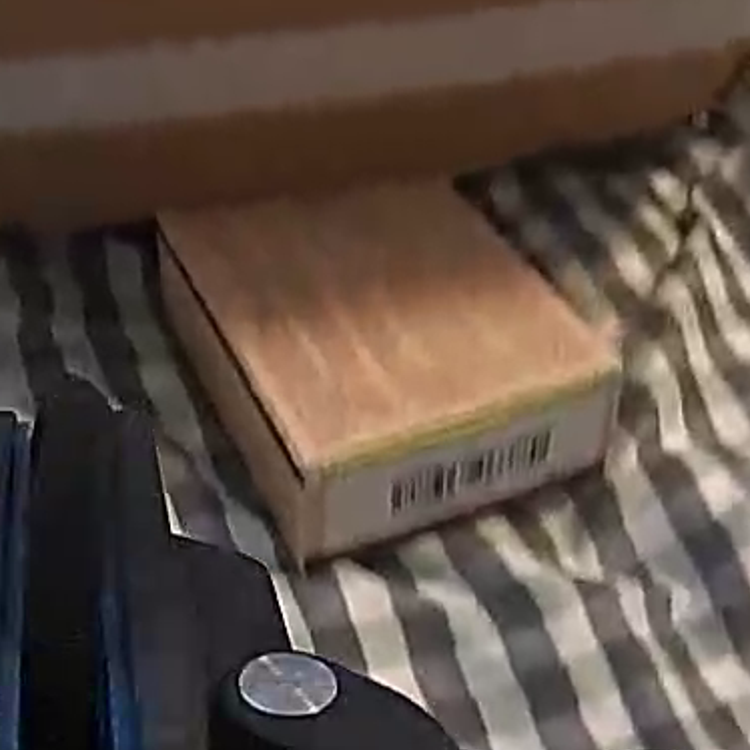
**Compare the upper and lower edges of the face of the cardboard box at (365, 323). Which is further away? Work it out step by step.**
Normal (right, down, forward): x=0.03, y=-0.77, z=-0.64
Result: Upper.

